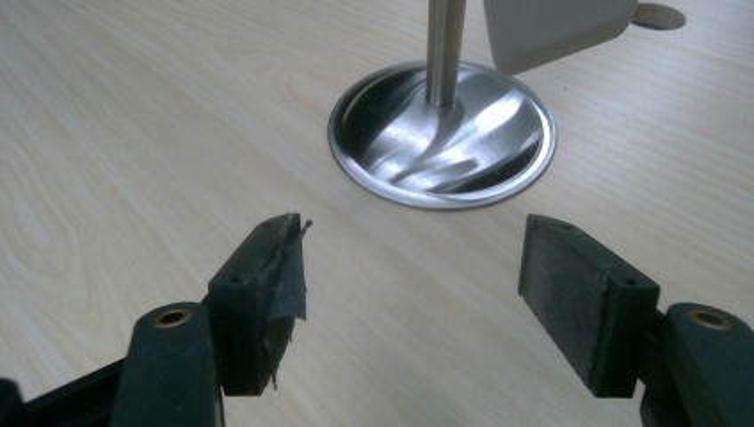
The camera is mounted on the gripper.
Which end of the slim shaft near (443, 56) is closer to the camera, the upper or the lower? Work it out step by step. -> Ends: lower (439, 107); upper (447, 0)
Axis, upper to lower (right, down, forward): x=0.06, y=0.63, z=0.78
Result: Upper.
